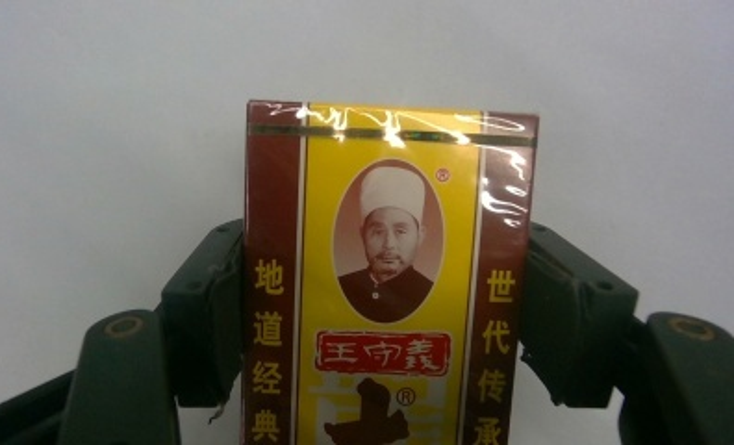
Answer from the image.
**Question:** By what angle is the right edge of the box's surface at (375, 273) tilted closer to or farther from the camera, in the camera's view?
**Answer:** farther from the camera by 6°

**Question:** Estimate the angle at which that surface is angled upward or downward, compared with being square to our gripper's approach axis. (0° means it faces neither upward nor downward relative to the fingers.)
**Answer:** upward by 10°

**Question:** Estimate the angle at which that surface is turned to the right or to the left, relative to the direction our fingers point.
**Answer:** to the right by 1°

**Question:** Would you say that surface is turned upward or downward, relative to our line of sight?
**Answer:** downward

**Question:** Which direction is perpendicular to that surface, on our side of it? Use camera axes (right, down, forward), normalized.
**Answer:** [0.08, 0.13, -0.99]

